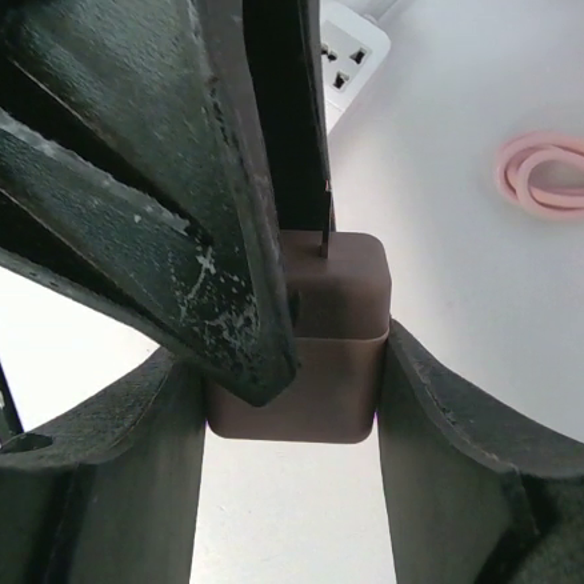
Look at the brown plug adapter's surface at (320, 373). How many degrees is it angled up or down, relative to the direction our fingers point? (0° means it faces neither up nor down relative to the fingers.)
27° up
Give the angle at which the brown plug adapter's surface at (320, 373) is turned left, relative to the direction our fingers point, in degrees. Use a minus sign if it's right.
0
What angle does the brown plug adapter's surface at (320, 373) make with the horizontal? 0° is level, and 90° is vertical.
32°
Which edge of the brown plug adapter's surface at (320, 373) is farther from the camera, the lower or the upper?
lower
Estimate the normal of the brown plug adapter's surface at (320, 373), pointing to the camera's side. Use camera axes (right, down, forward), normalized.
[-0.01, 0.45, -0.89]
